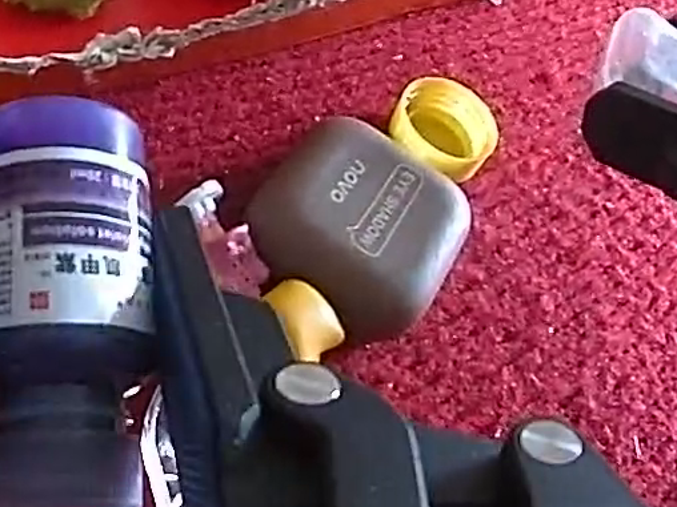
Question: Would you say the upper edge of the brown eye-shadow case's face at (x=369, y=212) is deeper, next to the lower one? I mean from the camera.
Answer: Yes.

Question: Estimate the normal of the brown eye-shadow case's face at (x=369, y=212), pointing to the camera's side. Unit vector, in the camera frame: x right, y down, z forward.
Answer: (0.36, -0.51, -0.78)

